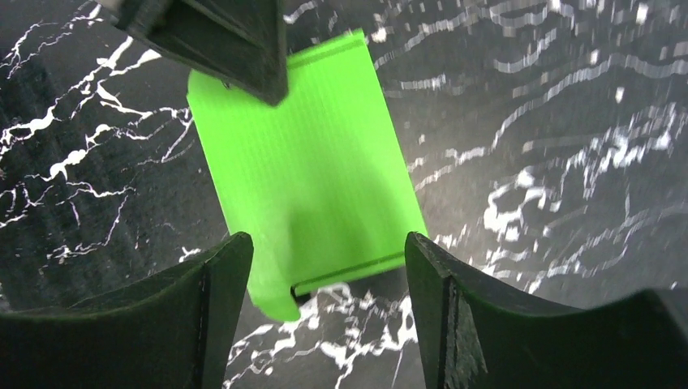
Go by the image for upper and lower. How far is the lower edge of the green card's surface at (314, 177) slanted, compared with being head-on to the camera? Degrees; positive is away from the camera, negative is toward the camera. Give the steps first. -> Normal (right, down, forward): (-0.05, -0.01, -1.00)
Result: -3
